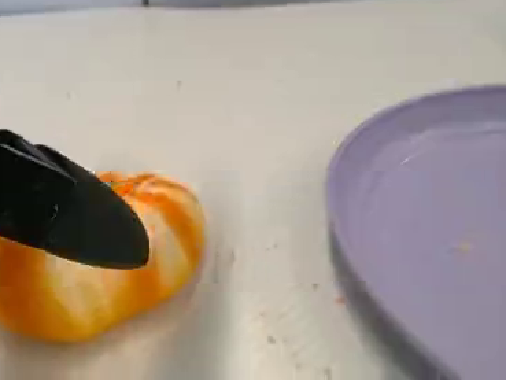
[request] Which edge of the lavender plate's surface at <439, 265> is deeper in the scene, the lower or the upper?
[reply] upper
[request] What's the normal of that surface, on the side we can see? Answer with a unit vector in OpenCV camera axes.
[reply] x=-0.03, y=-0.73, z=-0.69
